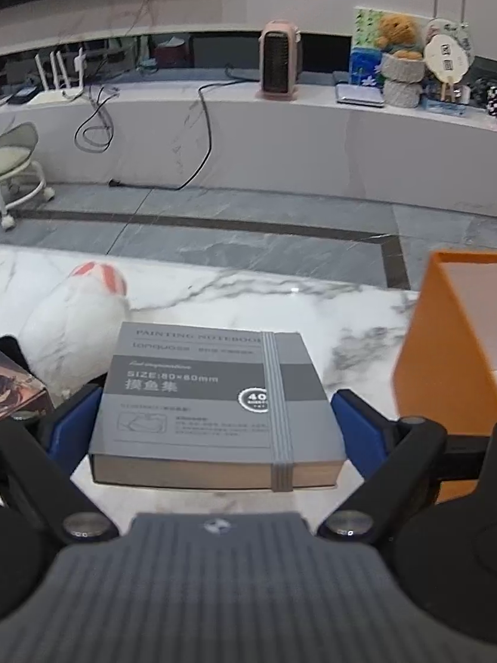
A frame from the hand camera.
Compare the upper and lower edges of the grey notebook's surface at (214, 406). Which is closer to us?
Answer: The lower edge.
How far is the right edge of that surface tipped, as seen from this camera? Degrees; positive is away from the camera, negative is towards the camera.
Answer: 6
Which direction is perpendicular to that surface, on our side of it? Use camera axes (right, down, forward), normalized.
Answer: (0.11, -0.82, -0.56)
